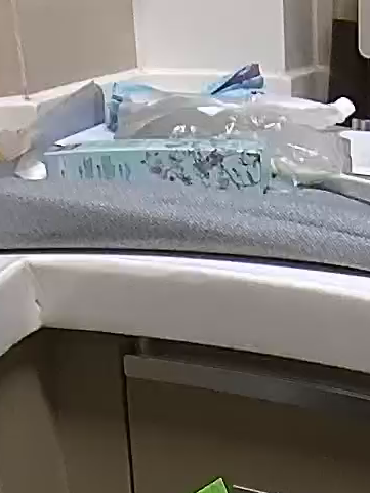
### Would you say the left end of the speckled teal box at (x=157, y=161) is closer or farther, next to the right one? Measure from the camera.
farther

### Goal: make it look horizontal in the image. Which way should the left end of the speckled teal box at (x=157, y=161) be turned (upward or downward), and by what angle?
turn it down by 1 degree

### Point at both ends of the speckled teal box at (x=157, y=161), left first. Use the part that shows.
(x=43, y=163) and (x=271, y=167)

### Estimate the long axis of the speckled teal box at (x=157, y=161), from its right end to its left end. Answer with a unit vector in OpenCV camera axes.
x=-0.97, y=-0.05, z=0.22

